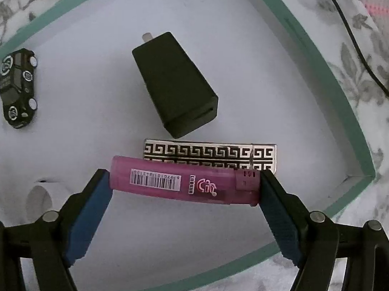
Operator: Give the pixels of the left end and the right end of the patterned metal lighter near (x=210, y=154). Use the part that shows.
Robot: (x=143, y=148) and (x=277, y=158)
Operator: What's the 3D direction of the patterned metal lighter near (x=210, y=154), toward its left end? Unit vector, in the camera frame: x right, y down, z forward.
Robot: [-0.99, -0.09, 0.05]
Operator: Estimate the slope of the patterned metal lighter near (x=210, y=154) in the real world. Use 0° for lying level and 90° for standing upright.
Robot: 1°
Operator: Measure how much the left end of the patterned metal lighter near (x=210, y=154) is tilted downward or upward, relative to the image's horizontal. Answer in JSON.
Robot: {"direction": "up", "degrees": 4}
